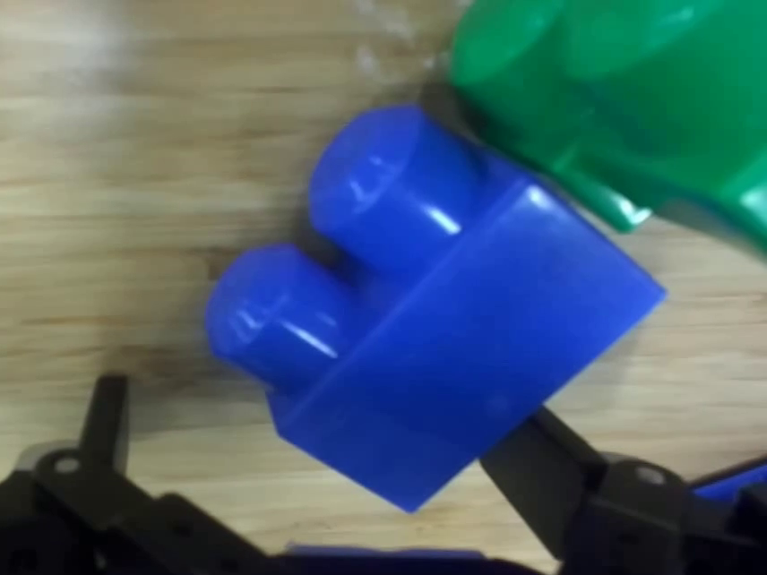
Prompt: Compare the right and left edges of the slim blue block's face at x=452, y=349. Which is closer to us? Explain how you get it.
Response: Normal (right, down, forward): [0.23, 0.43, -0.87]
Result: left

